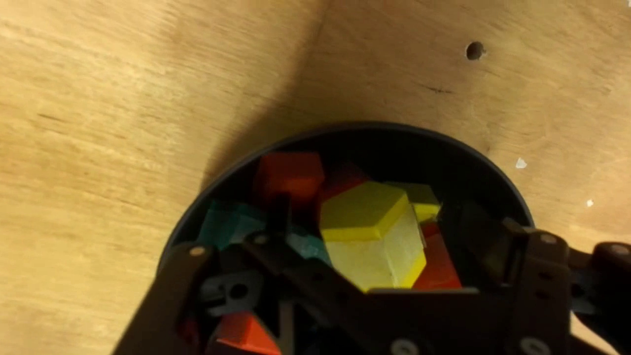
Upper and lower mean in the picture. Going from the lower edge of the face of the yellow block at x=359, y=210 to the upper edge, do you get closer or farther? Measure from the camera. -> Farther
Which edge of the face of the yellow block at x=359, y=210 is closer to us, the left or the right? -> The right edge
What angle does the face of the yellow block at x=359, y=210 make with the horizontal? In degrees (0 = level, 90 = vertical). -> 84 degrees
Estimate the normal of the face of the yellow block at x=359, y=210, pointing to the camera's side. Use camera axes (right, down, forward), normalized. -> x=-0.21, y=-0.85, z=-0.48
